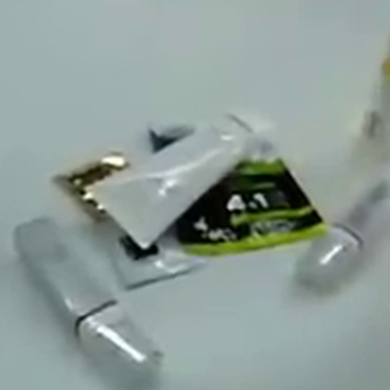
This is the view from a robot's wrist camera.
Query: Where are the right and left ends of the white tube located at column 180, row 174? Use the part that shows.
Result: column 253, row 119 and column 106, row 226
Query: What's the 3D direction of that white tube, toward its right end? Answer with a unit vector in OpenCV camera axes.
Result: x=0.63, y=-0.51, z=0.59
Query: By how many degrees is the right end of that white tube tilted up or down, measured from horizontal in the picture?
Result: up by 36°
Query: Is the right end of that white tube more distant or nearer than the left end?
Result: more distant
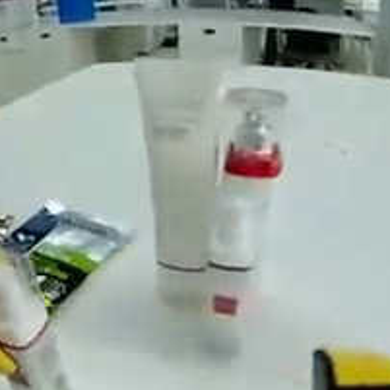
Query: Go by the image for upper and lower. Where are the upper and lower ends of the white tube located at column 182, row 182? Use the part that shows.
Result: column 177, row 57 and column 181, row 307
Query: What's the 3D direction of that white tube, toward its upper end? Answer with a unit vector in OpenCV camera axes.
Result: x=0.00, y=-0.91, z=-0.42
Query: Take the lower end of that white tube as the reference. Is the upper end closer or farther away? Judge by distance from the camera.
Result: closer
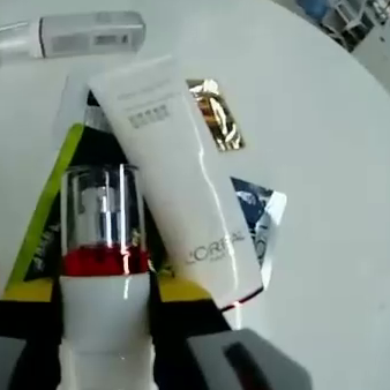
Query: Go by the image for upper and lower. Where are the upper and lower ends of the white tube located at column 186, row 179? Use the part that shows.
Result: column 127, row 58 and column 230, row 304
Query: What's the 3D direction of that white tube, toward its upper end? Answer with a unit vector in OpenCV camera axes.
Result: x=-0.38, y=-0.91, z=0.14
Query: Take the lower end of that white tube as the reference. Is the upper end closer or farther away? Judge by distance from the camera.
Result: farther away
